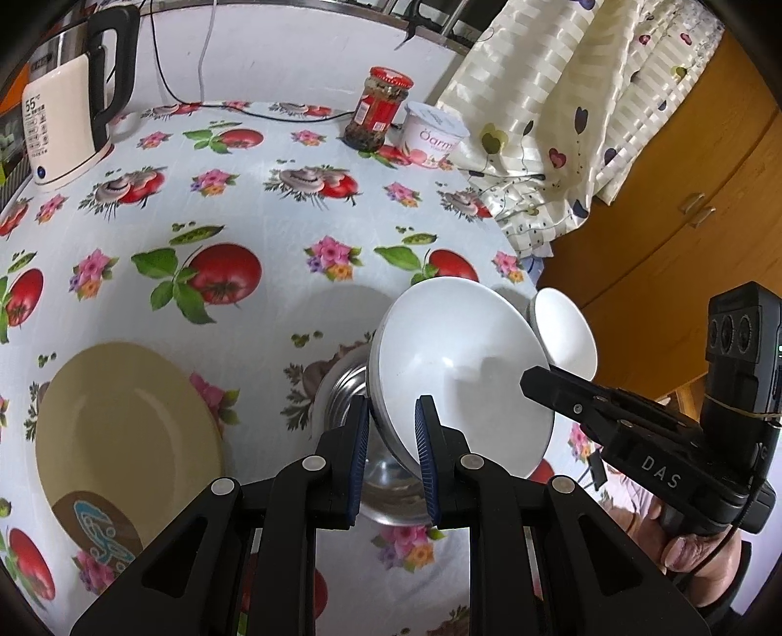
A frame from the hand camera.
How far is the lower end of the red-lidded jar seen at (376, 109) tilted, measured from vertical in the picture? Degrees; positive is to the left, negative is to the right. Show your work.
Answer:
Ends: lower (360, 151); upper (393, 69)
Result: 22
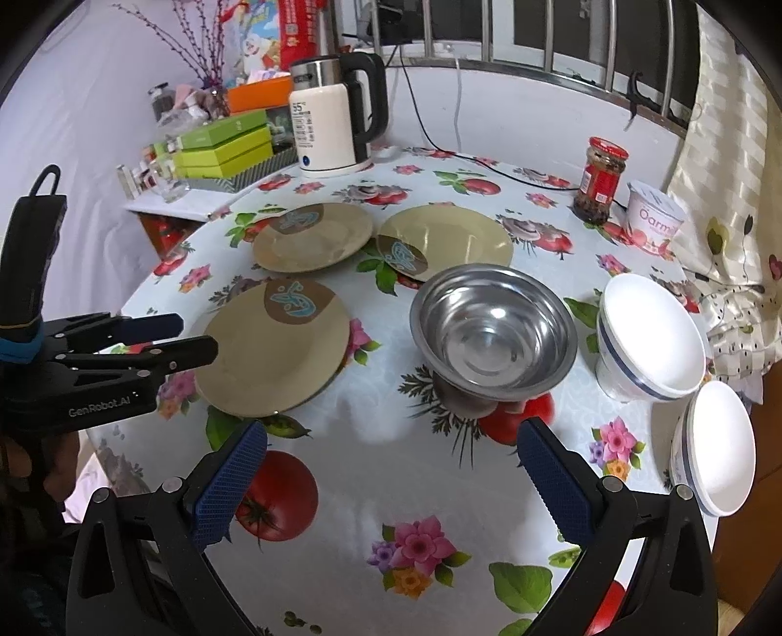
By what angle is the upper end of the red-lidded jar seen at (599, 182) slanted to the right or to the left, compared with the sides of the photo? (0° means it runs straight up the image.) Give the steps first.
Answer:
Ends: upper (609, 141); lower (587, 223)
Result: 15 degrees right
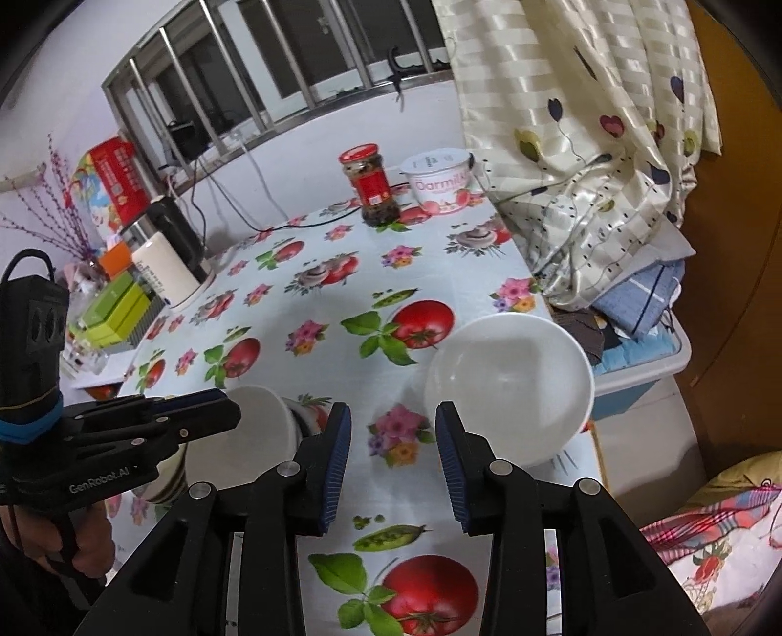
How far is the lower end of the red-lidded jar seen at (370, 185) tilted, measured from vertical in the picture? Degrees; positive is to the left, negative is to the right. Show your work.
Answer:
Ends: lower (385, 224); upper (355, 147)
Result: -21
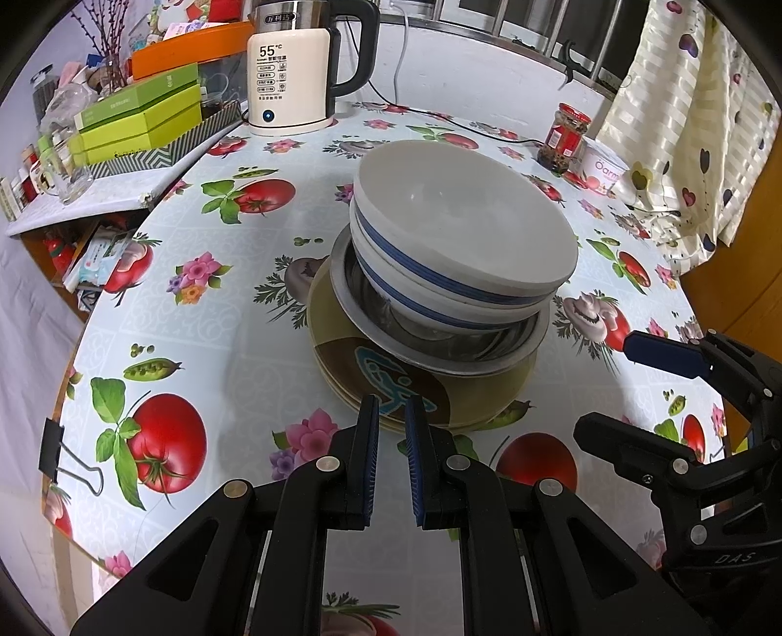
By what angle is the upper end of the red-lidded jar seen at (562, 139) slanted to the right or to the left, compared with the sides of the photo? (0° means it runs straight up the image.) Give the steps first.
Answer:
Ends: upper (575, 108); lower (549, 170)
Result: 23 degrees right
